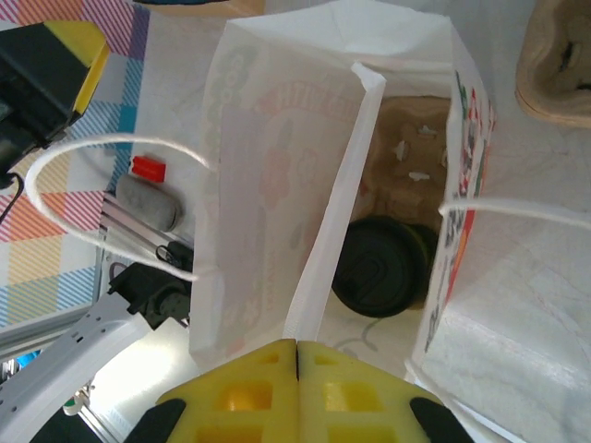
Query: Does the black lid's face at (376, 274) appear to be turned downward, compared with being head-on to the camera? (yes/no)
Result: Yes
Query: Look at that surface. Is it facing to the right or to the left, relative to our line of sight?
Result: Left
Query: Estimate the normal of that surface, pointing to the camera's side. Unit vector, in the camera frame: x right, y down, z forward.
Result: x=-0.52, y=0.13, z=-0.84
